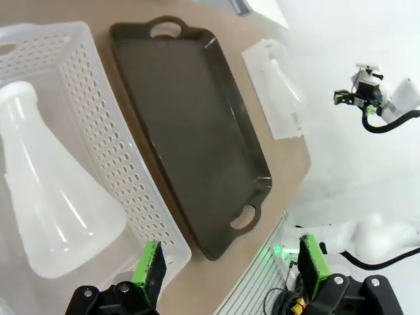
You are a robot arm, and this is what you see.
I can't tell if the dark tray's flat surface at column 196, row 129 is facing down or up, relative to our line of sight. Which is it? up
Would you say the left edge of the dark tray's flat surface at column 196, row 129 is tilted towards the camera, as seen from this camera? yes
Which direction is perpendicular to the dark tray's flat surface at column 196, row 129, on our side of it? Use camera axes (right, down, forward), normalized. (0.76, -0.23, -0.61)
